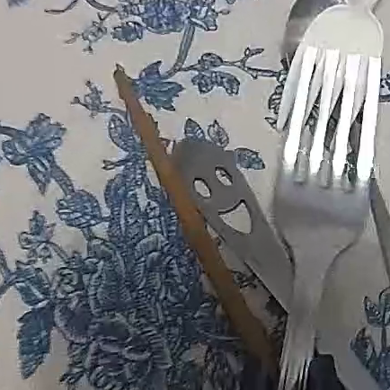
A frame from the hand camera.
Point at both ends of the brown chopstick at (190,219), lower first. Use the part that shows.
(269,368) and (115,68)
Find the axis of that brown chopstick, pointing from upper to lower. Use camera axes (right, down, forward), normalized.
[0.42, 0.79, -0.45]
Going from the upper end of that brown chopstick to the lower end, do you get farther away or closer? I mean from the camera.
Closer.
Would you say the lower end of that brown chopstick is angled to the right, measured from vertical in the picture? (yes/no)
Yes.
